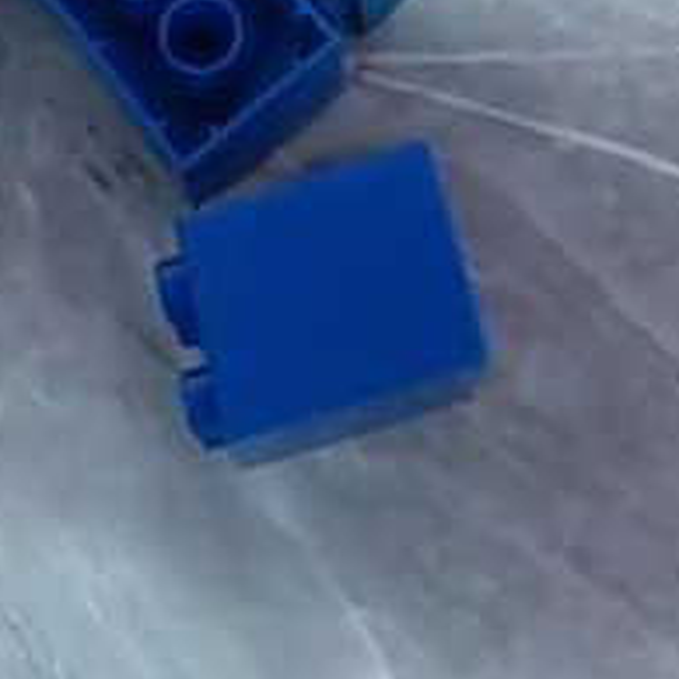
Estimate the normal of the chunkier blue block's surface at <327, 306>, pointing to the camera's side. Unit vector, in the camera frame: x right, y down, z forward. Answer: (-0.01, -0.18, -0.98)
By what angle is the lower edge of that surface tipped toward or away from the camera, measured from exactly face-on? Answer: 12° toward
